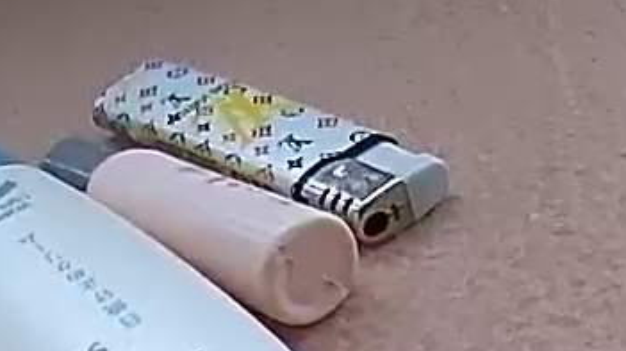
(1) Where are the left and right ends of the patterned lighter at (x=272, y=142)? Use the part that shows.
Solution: (x=101, y=83) and (x=439, y=214)
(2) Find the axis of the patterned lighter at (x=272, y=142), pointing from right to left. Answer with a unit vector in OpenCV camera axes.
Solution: [-0.70, -0.31, 0.64]
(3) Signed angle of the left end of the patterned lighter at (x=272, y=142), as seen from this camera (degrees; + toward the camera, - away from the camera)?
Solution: -43
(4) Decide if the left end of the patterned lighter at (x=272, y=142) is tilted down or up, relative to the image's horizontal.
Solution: Up.
